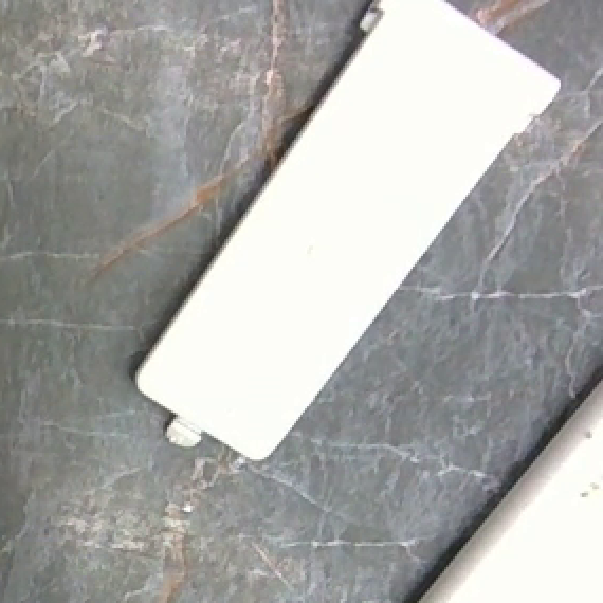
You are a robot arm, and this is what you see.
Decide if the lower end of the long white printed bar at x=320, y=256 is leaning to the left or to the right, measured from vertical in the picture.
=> To the left.
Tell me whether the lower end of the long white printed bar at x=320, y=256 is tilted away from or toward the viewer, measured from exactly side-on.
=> Toward the viewer.
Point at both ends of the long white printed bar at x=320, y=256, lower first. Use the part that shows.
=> x=191, y=450 and x=479, y=18
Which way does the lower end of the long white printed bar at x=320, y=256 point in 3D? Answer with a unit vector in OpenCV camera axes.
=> [-0.51, 0.85, -0.09]
